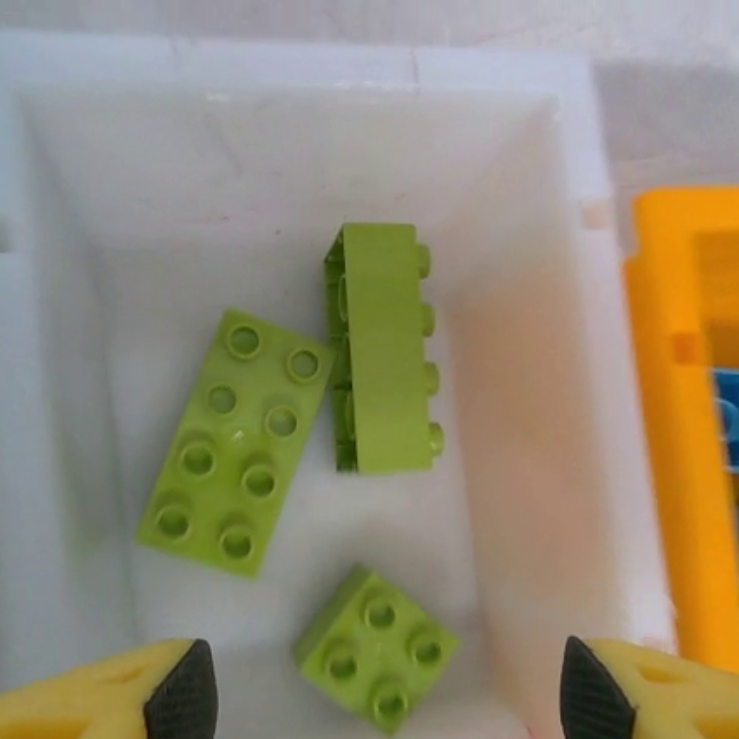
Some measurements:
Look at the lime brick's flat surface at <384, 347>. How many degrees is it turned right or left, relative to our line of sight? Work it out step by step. Normal (right, down, forward): [0.23, -0.15, -0.96]
Result: 15 deg right
